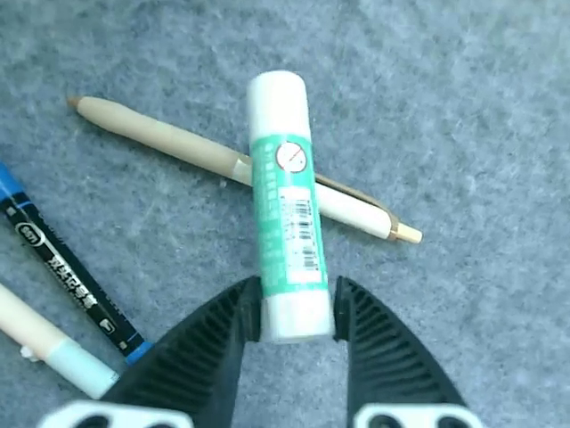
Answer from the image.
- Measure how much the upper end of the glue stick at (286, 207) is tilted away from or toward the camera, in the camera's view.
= 11 degrees away
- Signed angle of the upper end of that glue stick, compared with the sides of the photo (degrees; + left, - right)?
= 6
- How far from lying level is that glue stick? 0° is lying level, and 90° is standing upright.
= 14 degrees
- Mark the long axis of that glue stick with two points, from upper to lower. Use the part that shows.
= (272, 71) and (299, 341)
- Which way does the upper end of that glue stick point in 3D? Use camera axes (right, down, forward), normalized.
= (-0.10, -0.98, 0.15)
